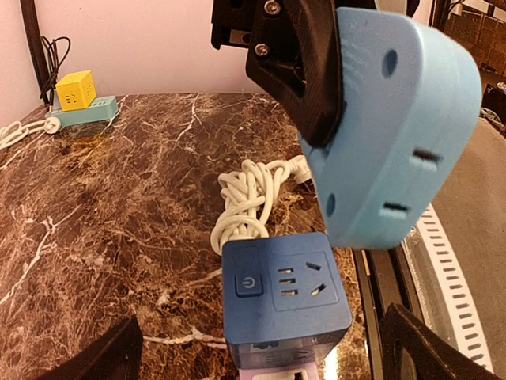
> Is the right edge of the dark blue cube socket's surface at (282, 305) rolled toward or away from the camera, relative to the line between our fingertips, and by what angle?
0°
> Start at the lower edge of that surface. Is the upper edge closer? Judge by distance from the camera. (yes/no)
no
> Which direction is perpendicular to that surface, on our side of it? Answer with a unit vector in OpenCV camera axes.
x=0.00, y=-0.74, z=-0.67
